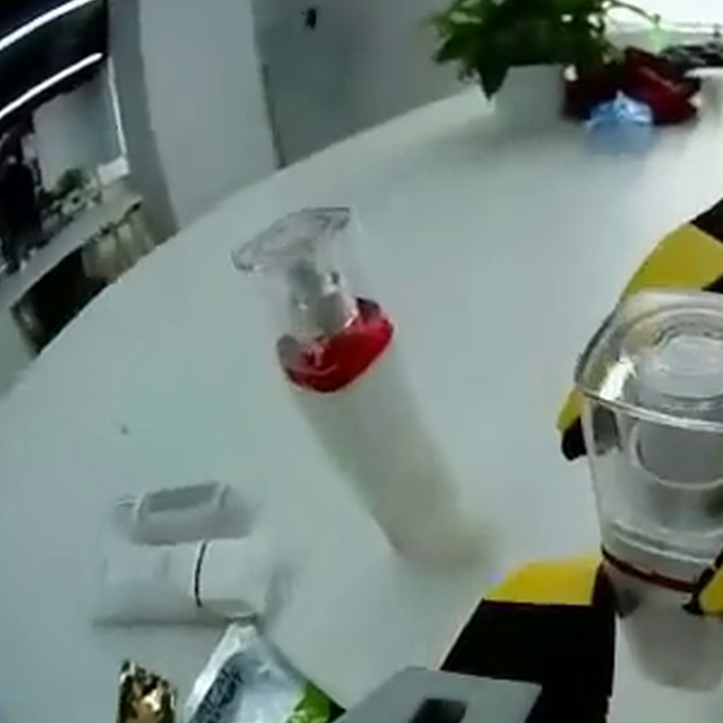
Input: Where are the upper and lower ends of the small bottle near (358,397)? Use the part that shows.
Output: (284,218) and (458,564)
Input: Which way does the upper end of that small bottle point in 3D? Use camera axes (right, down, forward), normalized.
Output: [-0.39, -0.81, -0.43]
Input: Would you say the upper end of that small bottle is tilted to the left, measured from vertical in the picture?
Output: Yep
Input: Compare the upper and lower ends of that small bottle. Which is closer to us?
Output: Upper
